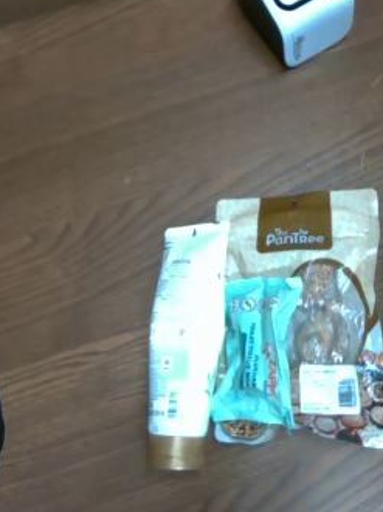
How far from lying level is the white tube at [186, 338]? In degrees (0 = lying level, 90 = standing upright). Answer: 5 degrees.
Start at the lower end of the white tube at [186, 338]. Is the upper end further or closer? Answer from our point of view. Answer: Further.
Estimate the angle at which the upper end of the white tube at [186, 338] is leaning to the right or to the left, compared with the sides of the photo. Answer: To the right by 5 degrees.
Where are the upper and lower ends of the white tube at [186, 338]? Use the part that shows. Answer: [197, 219] and [175, 468]
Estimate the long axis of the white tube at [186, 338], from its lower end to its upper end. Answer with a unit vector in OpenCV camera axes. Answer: (0.08, -0.95, 0.31)
